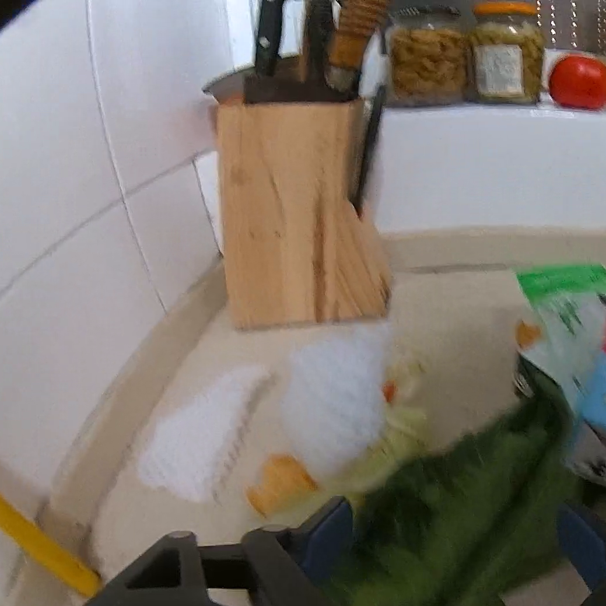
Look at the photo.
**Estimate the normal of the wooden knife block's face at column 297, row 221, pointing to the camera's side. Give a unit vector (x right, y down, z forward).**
(-0.25, 0.52, -0.82)

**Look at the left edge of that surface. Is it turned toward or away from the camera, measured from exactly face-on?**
Away from the camera

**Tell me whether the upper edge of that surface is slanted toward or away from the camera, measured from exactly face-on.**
Toward the camera

